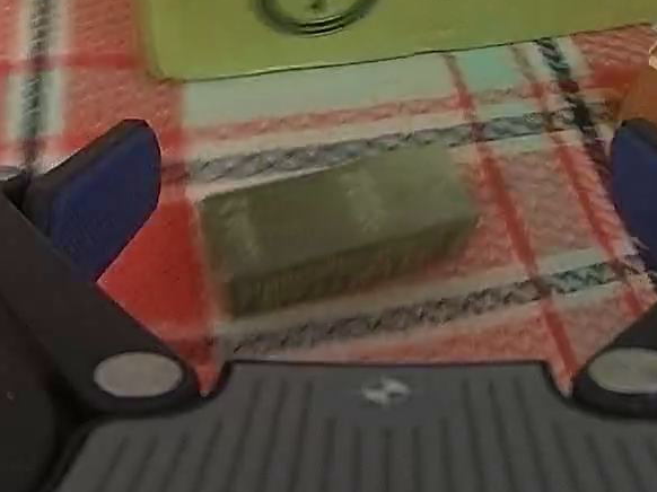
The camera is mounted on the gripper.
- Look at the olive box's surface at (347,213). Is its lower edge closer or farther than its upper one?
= Closer
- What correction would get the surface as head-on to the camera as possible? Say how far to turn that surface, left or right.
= Turn it left by 8°
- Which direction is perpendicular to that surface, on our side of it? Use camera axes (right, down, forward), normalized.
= (0.11, -0.39, -0.91)
